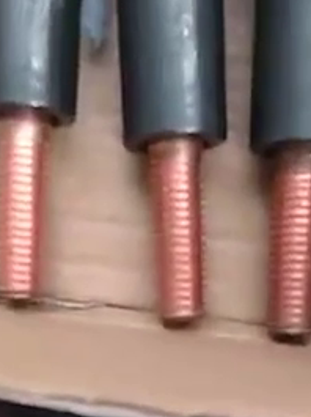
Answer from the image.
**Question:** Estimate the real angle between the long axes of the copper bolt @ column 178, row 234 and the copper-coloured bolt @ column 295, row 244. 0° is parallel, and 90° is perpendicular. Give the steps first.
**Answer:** Ends: upper column 173, row 137; lower column 182, row 326
Axis, lower to upper (right, down, forward): (-0.06, -1.00, 0.04)
Other ends: upper column 300, row 142; lower column 291, row 341
Other axis, lower to upper: (0.00, -1.00, 0.03)
Result: 3 deg

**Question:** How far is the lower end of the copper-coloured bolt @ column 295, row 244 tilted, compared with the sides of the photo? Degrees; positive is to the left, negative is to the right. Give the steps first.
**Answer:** Ends: lower column 291, row 341; upper column 300, row 142
Result: 2

